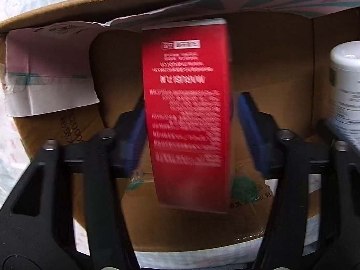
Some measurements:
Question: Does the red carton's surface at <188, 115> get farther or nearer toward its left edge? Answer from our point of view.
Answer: farther

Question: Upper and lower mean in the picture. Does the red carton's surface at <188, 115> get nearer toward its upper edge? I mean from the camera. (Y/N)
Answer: Y

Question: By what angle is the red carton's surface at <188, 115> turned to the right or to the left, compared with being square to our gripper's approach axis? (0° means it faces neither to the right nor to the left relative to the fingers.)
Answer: 12° to the left

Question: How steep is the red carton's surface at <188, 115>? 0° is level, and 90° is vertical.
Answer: 18°

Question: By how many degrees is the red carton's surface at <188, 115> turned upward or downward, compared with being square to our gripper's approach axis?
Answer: 18° upward

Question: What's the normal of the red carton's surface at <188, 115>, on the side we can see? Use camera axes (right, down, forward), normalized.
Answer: [-0.27, 0.37, -0.89]

